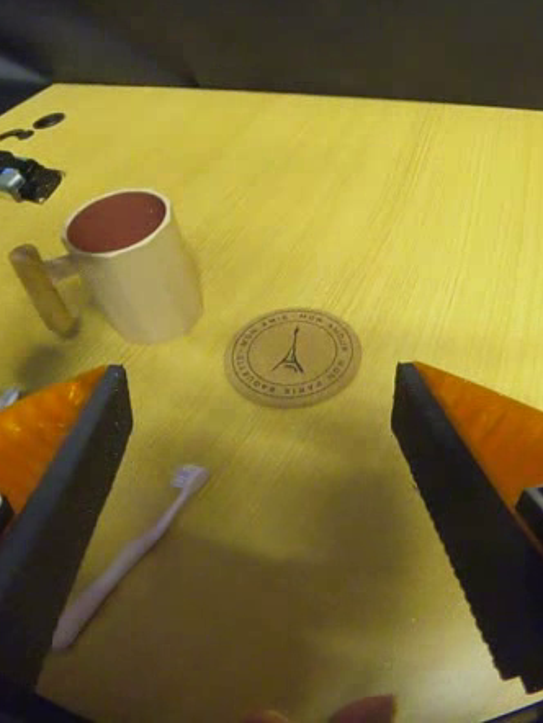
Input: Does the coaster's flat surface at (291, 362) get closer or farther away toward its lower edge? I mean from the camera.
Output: closer
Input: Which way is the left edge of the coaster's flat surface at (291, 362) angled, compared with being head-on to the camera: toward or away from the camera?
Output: away
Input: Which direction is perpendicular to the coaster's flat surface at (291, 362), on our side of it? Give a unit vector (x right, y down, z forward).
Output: [-0.17, -0.53, -0.83]
